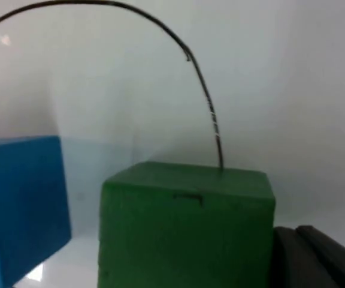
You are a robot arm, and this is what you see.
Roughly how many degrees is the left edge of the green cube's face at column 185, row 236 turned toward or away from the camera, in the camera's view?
6 deg away
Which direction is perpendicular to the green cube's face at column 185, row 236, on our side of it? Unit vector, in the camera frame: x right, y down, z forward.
(-0.14, 0.01, -0.99)
